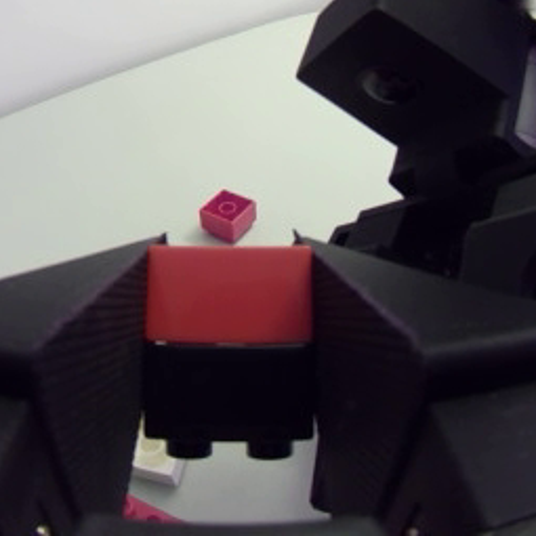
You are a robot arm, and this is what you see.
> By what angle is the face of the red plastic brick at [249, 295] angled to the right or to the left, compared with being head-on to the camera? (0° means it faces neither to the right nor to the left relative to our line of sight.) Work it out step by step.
Normal (right, down, forward): [0.06, 0.06, -1.00]
Result: 1° to the right
